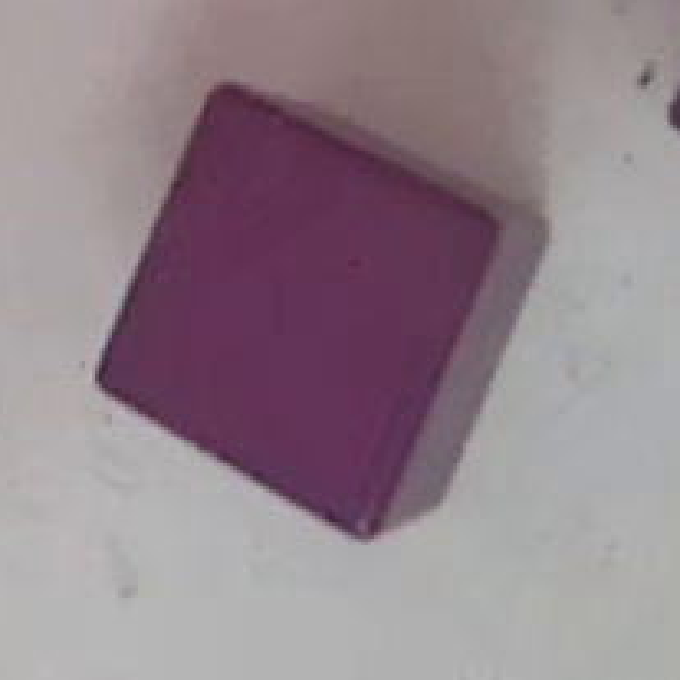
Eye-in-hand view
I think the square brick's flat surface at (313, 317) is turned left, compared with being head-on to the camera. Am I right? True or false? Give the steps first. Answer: Normal (right, down, forward): [-0.23, 0.07, -0.97]
Result: True.
